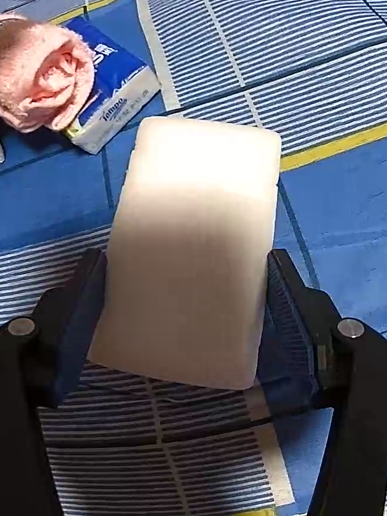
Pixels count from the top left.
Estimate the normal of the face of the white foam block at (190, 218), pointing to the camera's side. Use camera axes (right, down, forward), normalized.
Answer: [-0.10, -0.25, -0.96]
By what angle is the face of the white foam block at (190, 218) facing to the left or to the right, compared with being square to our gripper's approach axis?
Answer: Left by 10°.
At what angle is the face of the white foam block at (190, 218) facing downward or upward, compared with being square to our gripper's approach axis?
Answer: Up by 45°.
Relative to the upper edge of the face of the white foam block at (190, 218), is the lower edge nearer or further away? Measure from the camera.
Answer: Nearer.
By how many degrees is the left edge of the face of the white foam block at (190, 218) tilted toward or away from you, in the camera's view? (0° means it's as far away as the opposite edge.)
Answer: Away by 7°.
